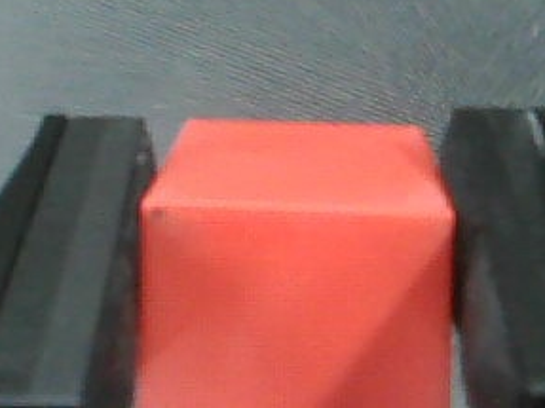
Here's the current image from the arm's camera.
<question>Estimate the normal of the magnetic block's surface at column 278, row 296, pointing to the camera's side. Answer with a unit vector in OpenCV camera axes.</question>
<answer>[-0.08, 0.41, -0.91]</answer>
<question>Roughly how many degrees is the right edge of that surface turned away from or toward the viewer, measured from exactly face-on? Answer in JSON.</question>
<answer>{"direction": "toward", "degrees": 5}</answer>
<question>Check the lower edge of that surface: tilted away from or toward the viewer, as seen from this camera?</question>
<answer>Away</answer>
